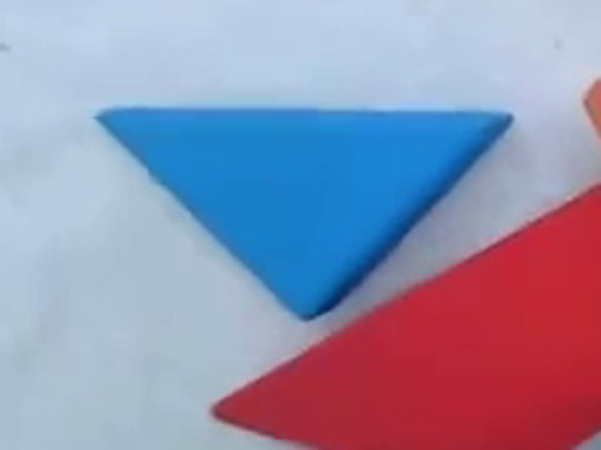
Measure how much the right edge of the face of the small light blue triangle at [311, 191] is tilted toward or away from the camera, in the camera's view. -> Toward by 24°.
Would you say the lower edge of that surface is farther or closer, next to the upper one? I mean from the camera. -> Farther.
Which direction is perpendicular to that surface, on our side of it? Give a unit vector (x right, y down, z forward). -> [-0.40, 0.16, -0.90]
